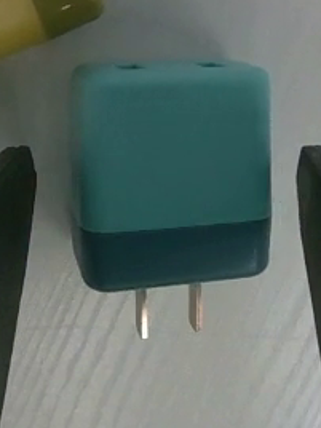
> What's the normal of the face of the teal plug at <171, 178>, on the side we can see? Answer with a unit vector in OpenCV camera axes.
[0.18, 0.29, -0.94]
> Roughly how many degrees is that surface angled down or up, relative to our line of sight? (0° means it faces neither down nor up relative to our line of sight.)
down by 14°
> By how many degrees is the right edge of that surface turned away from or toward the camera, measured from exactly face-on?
away by 12°
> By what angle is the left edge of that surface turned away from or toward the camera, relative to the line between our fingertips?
toward by 11°
